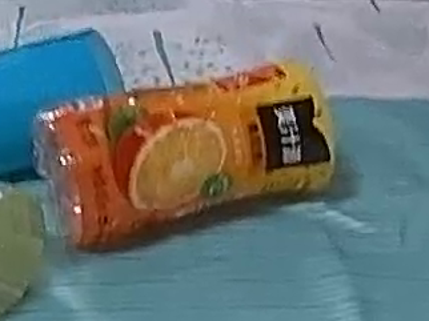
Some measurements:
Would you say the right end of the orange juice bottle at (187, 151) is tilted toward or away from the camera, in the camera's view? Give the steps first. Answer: Ends: right (332, 117); left (43, 189)
Axis, left to right (right, down, forward): (0.89, -0.24, 0.38)
Result: Away from the camera
